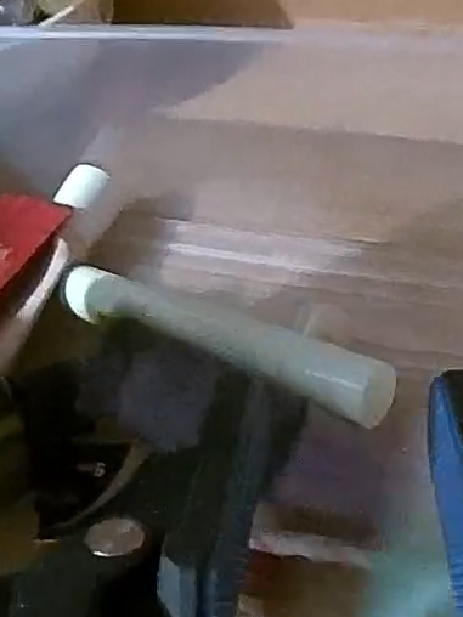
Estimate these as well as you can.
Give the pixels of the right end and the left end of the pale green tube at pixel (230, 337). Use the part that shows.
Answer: (395, 396) and (67, 273)
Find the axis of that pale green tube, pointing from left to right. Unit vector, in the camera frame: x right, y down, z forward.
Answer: (0.75, 0.25, -0.61)
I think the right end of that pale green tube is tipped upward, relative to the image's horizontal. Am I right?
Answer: nope
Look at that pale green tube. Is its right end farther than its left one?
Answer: nope
